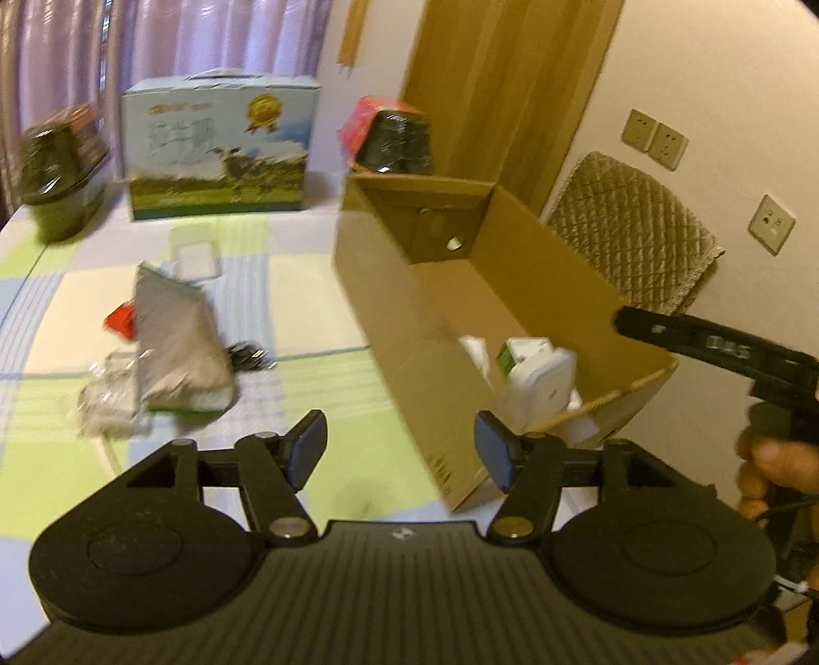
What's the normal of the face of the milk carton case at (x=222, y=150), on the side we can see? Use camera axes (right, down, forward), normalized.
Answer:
[0.36, 0.71, -0.61]
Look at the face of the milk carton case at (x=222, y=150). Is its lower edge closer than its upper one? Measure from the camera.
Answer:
nope
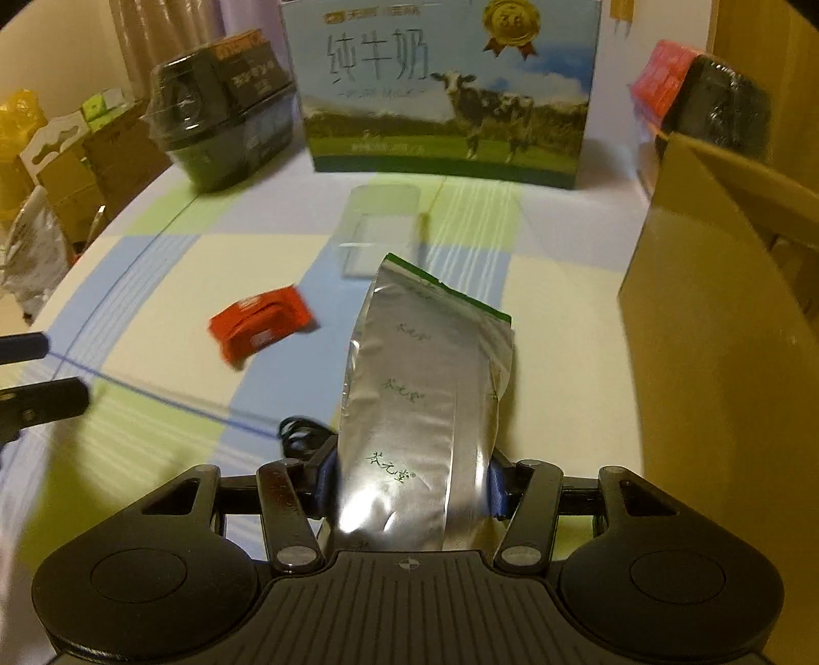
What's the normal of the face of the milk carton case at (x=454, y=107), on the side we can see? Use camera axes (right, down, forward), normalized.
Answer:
[-0.22, 0.76, -0.61]
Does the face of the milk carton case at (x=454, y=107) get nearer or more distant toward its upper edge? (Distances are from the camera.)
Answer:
nearer
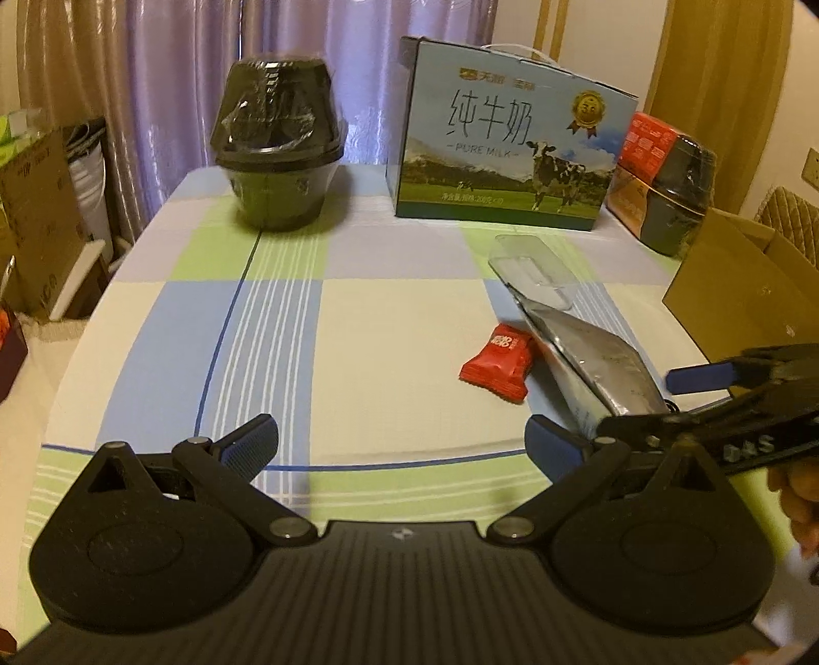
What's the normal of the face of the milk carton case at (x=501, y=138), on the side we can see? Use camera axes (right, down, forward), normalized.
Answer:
[0.17, 0.70, -0.69]
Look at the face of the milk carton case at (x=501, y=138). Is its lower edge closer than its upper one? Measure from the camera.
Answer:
nope
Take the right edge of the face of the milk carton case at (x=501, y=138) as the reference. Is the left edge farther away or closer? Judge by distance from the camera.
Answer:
closer
